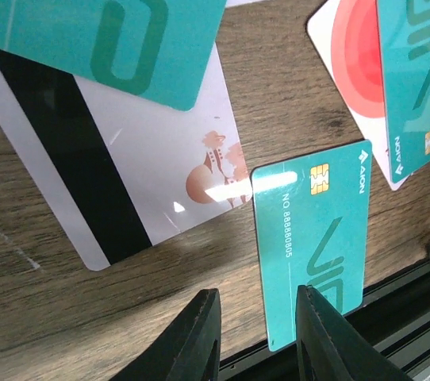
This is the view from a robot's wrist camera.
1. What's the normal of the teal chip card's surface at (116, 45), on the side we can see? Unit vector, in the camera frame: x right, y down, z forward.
[0.36, 0.32, -0.88]
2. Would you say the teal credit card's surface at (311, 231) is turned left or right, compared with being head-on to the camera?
right
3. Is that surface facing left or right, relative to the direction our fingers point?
right
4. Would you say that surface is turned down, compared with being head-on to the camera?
yes
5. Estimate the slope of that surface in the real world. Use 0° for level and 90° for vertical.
1°
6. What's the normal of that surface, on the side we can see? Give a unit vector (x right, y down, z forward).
[0.35, 0.31, -0.88]
